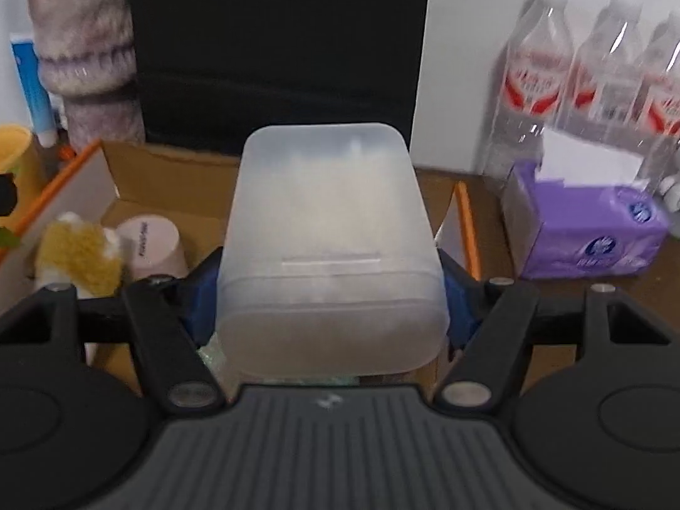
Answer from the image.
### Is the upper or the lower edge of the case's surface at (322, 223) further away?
upper

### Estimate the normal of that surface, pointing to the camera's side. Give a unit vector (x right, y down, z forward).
x=0.00, y=-0.68, z=-0.73

